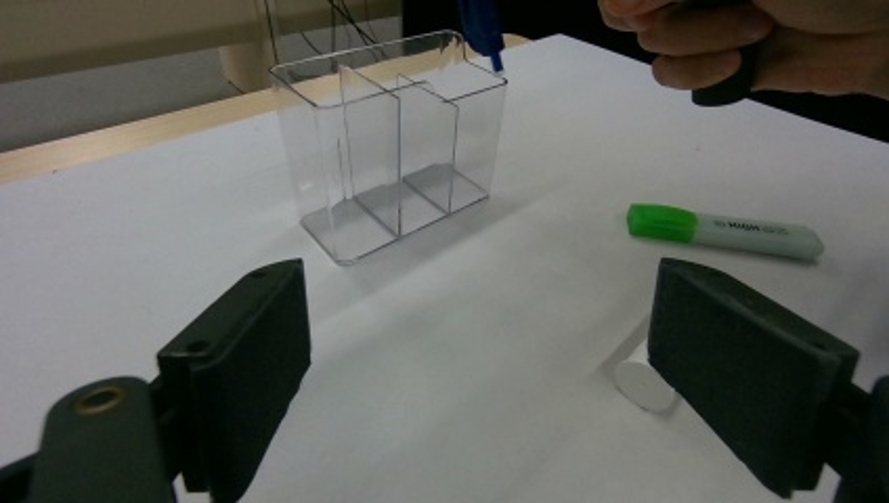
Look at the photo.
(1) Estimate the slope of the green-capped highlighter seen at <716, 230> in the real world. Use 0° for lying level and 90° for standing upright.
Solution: 2 deg
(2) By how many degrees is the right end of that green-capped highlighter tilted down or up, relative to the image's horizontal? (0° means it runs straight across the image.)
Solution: Down by 8 deg
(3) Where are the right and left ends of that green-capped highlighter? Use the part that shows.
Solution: <824, 245> and <626, 218>
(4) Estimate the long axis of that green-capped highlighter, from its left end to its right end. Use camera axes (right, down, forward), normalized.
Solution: (0.98, 0.15, -0.12)
